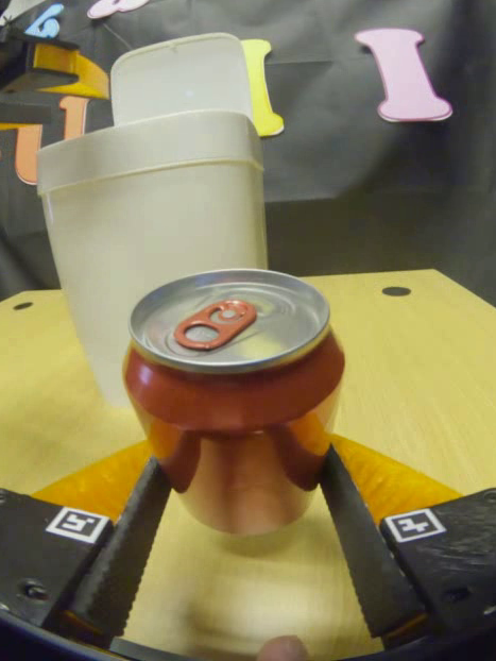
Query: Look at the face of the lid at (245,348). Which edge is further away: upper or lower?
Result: the upper edge
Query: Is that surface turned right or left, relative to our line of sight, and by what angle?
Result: left by 4°
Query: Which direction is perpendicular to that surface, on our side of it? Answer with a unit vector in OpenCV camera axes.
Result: x=-0.05, y=-0.76, z=-0.64
